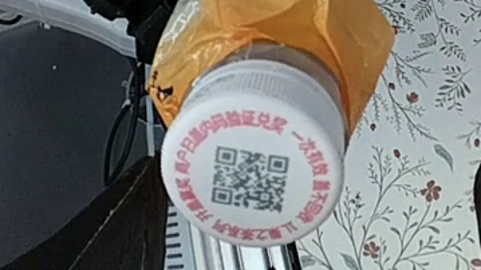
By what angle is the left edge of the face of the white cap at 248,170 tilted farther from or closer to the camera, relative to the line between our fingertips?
Closer to the camera by 1°.
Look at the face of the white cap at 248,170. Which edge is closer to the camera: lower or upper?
The upper edge.
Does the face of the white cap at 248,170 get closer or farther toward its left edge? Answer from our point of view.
Farther.
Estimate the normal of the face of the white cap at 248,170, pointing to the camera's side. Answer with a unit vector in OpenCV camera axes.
[-0.15, 0.40, -0.90]
